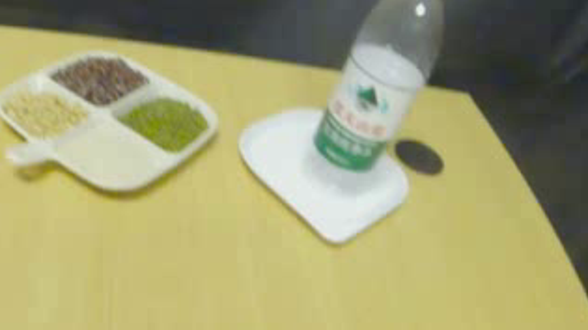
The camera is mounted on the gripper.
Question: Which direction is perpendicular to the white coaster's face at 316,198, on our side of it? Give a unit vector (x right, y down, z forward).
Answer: (0.25, -0.74, -0.63)

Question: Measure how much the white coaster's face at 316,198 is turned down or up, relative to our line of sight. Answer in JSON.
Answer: {"direction": "up", "degrees": 46}

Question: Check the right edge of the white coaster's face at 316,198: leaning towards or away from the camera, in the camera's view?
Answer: away

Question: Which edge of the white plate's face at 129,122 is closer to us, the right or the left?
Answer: the left edge

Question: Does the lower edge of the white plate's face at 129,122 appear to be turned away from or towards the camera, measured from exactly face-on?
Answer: towards

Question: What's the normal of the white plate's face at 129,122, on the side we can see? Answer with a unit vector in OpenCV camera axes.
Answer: (0.31, -0.73, -0.61)

